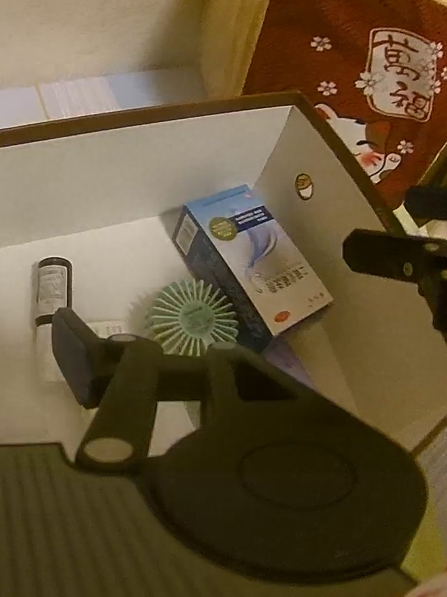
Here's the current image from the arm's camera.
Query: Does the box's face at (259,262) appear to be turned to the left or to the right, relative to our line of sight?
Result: Right.
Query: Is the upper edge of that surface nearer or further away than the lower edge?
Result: Further away.
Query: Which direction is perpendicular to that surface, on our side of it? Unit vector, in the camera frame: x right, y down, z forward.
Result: x=0.34, y=-0.52, z=-0.78
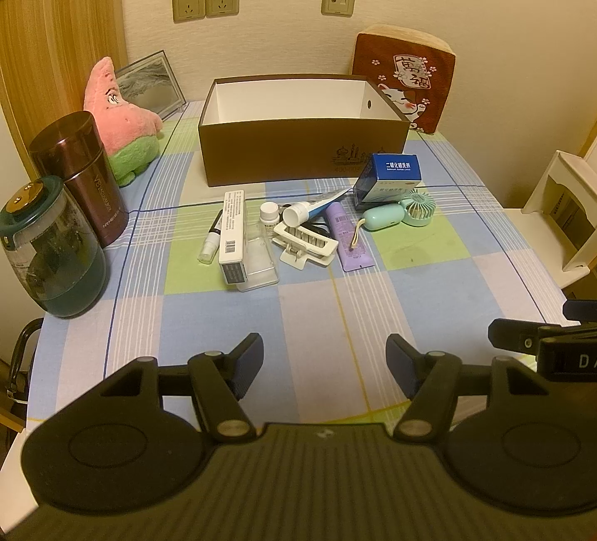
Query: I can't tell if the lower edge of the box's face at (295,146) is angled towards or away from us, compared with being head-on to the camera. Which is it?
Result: Away.
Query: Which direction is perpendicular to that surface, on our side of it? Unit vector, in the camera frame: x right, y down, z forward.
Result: x=0.14, y=0.80, z=-0.58
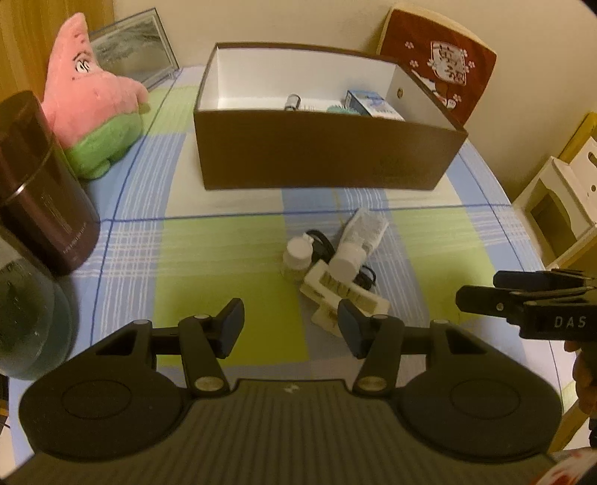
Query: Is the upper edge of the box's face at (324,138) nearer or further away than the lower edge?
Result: Nearer.
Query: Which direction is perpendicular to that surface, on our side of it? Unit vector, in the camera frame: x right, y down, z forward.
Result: x=0.13, y=0.86, z=-0.50
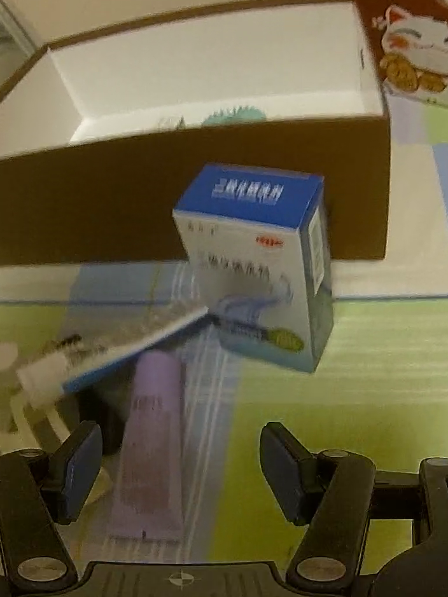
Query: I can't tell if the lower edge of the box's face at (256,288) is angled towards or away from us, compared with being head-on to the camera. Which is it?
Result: Away.
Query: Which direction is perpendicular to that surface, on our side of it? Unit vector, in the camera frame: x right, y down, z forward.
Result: x=-0.41, y=0.74, z=-0.54
